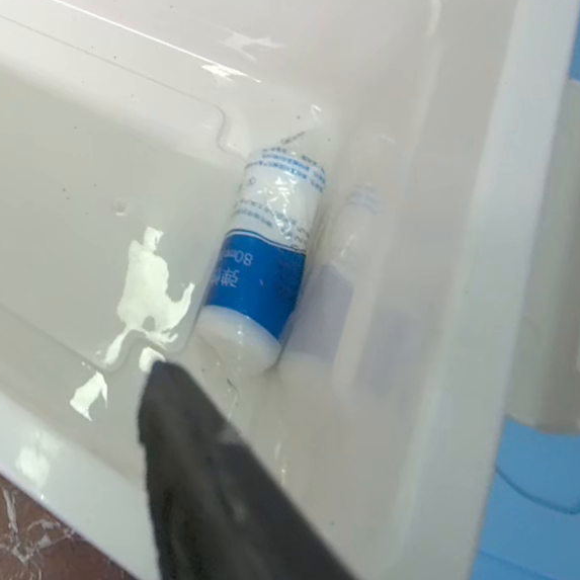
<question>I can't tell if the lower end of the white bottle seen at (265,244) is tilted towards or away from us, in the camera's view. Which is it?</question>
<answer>Towards.</answer>
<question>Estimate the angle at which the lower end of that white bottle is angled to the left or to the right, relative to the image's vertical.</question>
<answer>16° left.</answer>
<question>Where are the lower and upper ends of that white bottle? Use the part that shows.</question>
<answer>(227,375) and (302,119)</answer>
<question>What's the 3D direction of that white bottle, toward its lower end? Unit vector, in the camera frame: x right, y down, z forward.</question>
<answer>x=-0.31, y=0.90, z=-0.31</answer>
